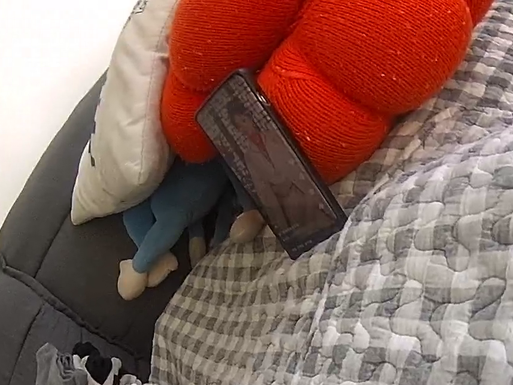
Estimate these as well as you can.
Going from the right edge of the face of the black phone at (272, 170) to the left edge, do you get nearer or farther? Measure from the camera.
Farther.
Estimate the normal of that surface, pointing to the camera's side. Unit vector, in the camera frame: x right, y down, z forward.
[-0.63, 0.41, -0.65]
